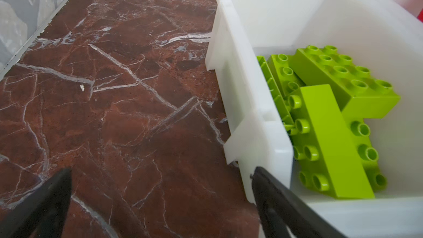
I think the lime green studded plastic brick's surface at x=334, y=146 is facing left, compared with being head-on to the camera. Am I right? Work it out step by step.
Normal (right, down, forward): (0.09, -0.16, -0.98)
Result: no
